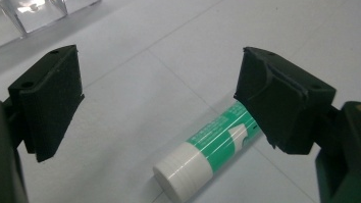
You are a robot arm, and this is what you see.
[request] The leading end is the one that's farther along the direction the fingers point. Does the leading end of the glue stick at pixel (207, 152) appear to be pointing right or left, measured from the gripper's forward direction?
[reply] Right.
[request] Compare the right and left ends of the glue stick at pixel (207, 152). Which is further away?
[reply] Right.
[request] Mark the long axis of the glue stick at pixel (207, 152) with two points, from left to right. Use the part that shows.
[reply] (163, 190) and (250, 113)
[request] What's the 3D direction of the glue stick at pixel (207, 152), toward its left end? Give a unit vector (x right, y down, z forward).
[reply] (-0.73, 0.53, -0.43)
